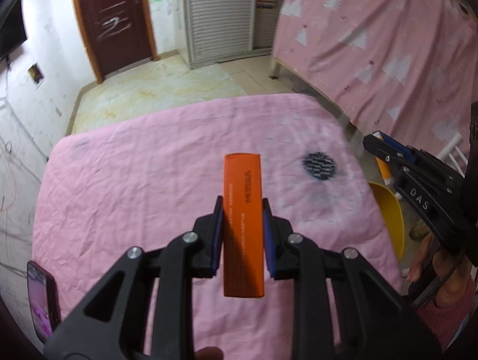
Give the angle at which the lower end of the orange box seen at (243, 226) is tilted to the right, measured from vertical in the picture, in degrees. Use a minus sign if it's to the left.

-1

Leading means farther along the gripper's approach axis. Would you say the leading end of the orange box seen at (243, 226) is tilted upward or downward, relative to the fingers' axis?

Up.

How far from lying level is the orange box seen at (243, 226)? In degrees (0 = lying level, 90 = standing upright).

9 degrees.

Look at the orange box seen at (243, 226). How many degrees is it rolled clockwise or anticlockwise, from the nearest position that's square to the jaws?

1 degree clockwise.

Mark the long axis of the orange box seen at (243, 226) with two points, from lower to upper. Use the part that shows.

(242, 297) and (244, 153)

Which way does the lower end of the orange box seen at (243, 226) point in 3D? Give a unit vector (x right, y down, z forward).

[-0.02, 0.94, -0.34]

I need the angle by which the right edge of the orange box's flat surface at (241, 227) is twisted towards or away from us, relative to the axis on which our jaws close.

1 degree towards.

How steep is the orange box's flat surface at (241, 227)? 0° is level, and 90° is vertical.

10 degrees.

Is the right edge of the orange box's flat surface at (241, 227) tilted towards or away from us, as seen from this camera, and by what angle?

1 degree towards.

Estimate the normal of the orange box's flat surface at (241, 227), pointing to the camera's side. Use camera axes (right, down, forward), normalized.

[-0.02, -0.33, -0.94]

